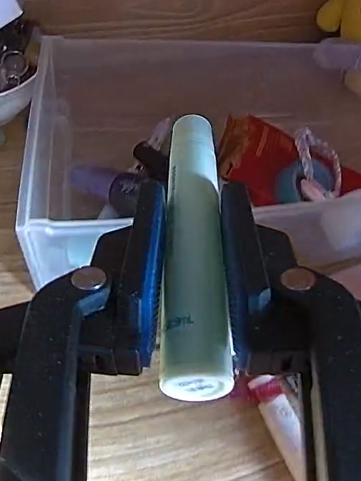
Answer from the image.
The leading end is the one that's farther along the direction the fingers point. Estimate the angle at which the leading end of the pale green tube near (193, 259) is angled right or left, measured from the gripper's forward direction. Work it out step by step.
Ends: upper (193, 115); lower (194, 401)
Axis, lower to upper (right, down, forward): (0.02, -0.79, 0.62)
Fingers: (0.02, -0.58, 0.81)
Result: 0 deg
